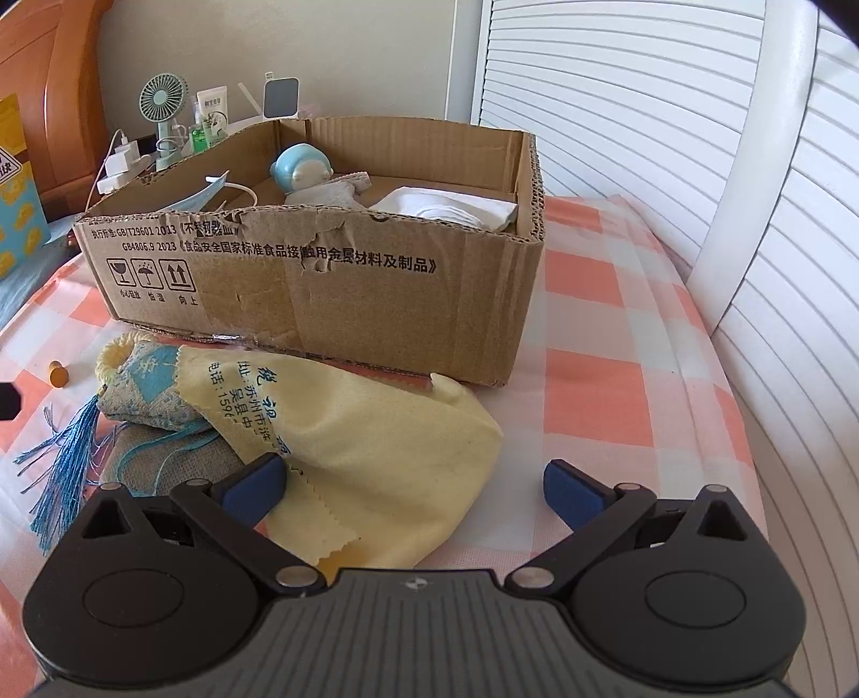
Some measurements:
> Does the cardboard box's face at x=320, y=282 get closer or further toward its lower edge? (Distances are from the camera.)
further
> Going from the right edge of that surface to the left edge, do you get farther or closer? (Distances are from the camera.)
farther
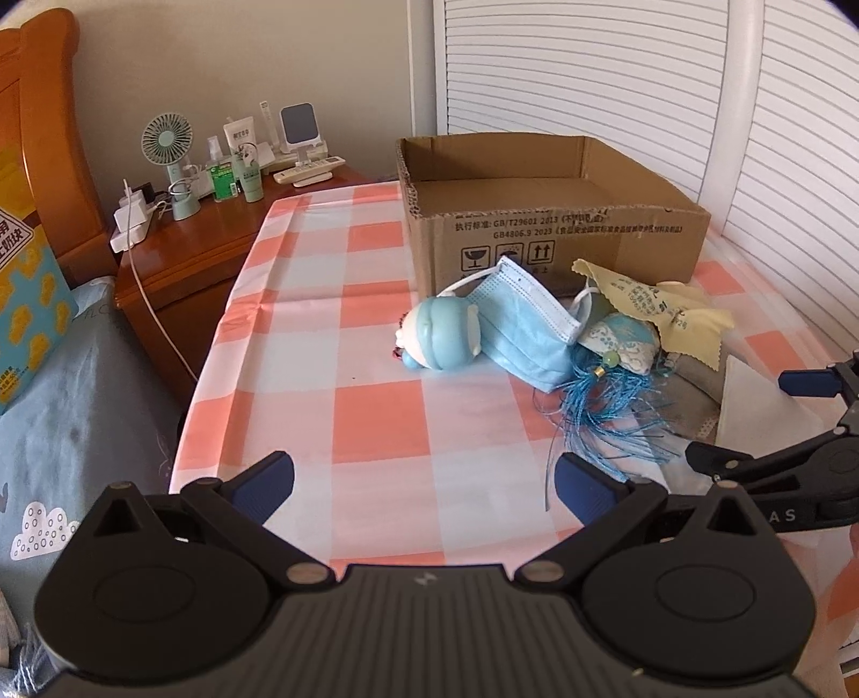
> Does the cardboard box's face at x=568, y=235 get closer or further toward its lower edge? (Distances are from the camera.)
further
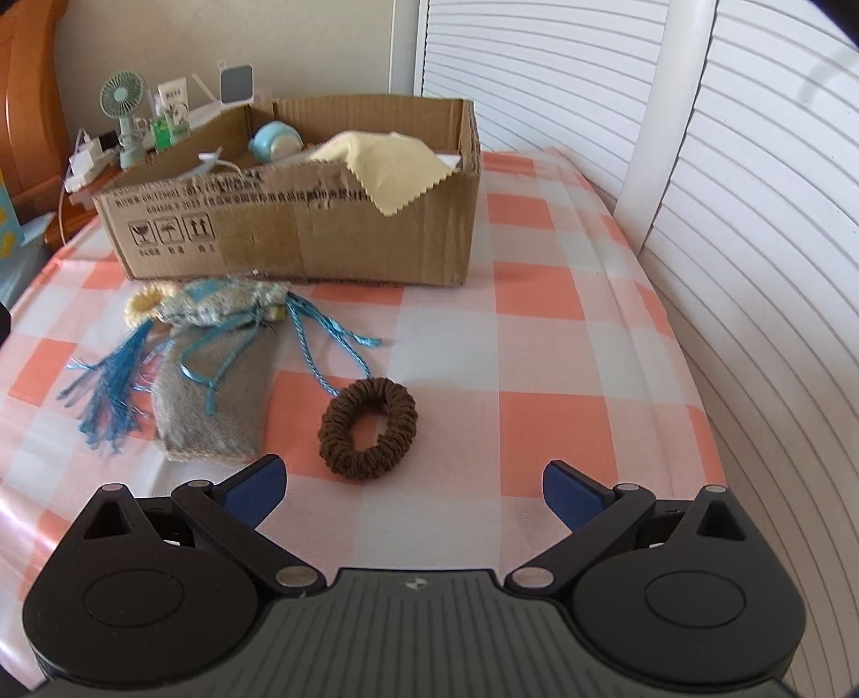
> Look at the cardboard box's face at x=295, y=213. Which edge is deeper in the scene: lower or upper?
lower
